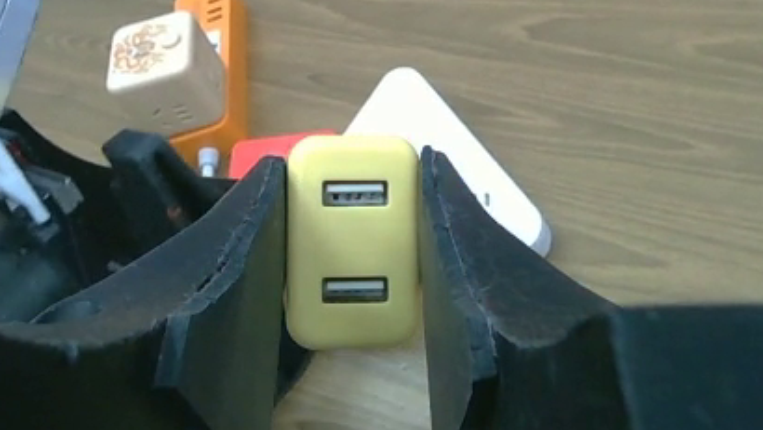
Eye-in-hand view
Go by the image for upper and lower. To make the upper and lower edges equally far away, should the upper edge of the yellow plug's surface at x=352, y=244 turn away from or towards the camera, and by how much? Turn it away from the camera by 4 degrees.
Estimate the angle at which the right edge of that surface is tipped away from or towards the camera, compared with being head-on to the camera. Away by 2 degrees.
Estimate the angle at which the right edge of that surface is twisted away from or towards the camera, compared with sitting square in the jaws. Away by 5 degrees.
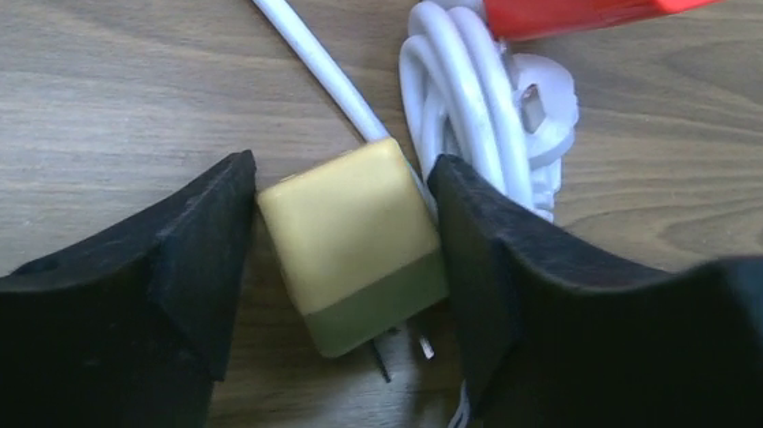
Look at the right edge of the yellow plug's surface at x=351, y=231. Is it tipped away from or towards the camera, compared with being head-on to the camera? Away.
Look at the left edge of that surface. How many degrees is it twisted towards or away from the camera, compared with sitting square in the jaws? Towards by 12 degrees.
